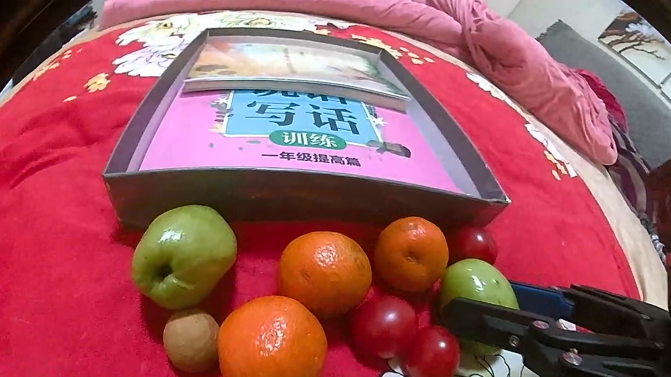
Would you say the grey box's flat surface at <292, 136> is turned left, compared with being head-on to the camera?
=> no
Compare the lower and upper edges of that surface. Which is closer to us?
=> lower
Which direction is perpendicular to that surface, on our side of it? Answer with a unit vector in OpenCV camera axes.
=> (0.28, -0.71, -0.64)
